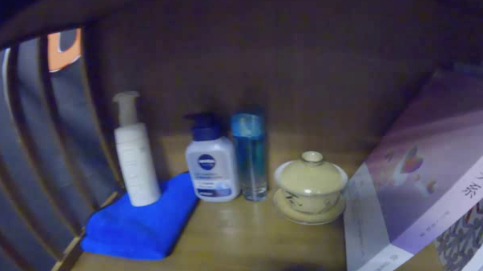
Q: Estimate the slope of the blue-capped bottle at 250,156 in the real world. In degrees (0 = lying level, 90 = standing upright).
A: 87 deg.
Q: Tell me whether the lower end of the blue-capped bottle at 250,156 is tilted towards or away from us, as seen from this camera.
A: Away.
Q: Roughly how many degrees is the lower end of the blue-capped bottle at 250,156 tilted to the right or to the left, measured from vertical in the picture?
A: Right by 5 deg.
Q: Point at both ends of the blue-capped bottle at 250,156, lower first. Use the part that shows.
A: 255,201 and 247,112
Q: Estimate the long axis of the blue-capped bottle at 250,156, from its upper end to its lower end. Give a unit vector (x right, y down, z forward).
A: [0.09, 0.91, 0.41]
